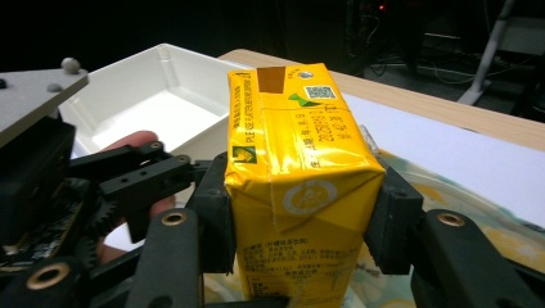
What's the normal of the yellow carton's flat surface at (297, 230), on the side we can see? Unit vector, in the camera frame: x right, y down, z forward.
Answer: [0.10, 0.56, -0.83]
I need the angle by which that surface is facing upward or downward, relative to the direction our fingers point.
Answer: 16 deg downward
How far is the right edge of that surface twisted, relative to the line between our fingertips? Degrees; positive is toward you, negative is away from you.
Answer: -5
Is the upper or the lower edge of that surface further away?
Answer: the lower edge
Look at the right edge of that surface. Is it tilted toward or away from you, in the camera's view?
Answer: away from me
